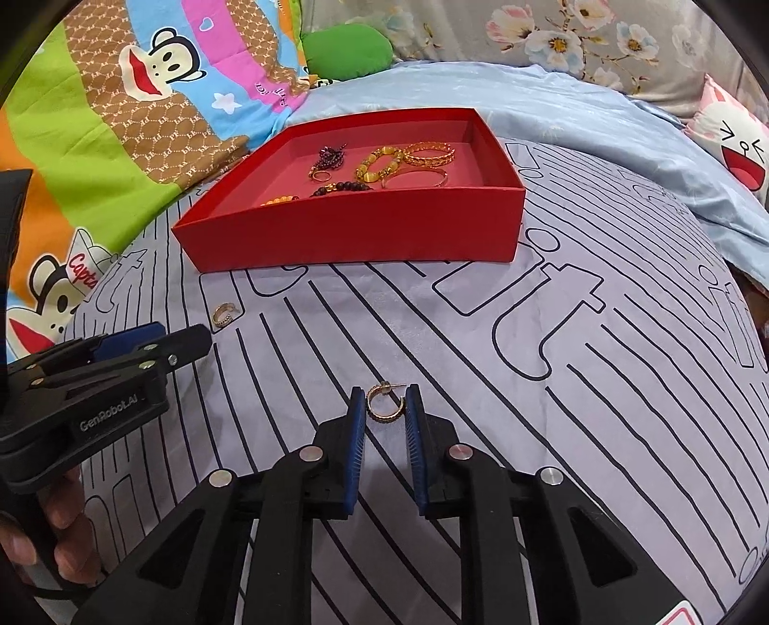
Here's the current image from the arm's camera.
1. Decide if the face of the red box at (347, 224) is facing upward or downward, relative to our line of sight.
Down.
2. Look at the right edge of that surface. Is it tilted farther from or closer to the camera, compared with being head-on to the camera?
Closer.
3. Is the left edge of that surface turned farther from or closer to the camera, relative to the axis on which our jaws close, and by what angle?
7 degrees farther.
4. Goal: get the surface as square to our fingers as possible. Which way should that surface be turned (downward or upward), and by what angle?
Turn it 40 degrees up.
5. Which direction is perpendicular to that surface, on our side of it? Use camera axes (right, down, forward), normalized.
[-0.13, 0.79, -0.60]
